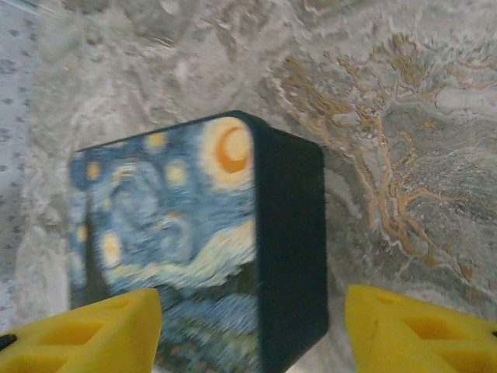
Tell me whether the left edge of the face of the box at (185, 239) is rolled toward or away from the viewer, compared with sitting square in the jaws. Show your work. Normal (right, down, forward): x=-0.59, y=-0.02, z=-0.81
Line between the fingertips: x=1.00, y=-0.02, z=-0.01
Result: Away from the viewer.
